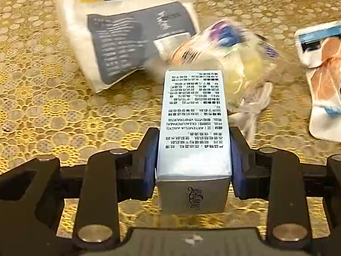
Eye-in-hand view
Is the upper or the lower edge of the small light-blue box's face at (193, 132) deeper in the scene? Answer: The upper edge
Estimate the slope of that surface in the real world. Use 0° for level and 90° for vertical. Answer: 8 deg
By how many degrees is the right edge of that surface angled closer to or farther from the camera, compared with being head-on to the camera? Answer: Closer to the camera by 2 deg
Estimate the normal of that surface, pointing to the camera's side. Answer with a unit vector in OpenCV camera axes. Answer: (-0.07, -0.66, -0.75)
